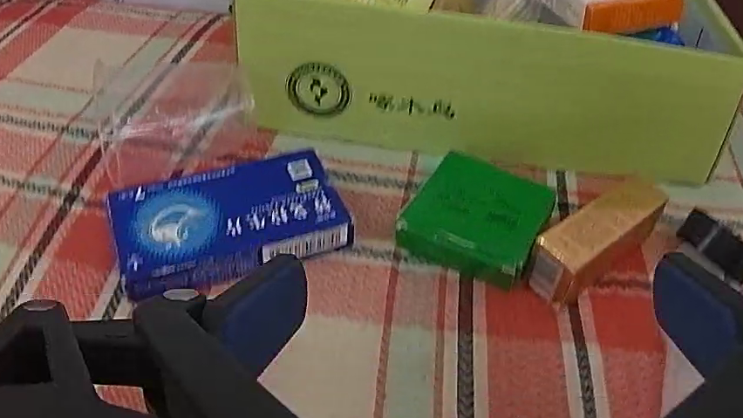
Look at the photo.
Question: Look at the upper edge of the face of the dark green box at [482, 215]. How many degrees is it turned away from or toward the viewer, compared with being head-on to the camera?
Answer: Away from the viewer by 45 degrees.

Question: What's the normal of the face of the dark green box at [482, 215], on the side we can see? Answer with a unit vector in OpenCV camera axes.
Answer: [0.04, -0.71, -0.71]

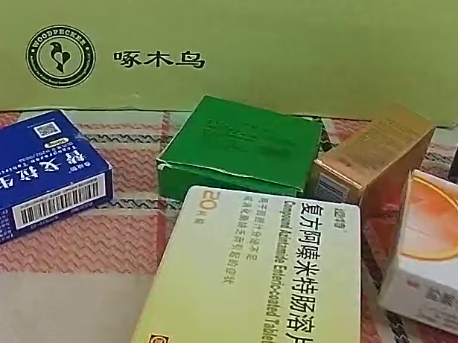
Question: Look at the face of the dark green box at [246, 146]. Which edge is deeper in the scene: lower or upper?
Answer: The upper edge.

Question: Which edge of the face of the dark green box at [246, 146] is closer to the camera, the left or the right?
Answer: The left edge.

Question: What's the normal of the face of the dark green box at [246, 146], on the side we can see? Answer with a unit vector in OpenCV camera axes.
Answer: [0.09, -0.80, -0.60]

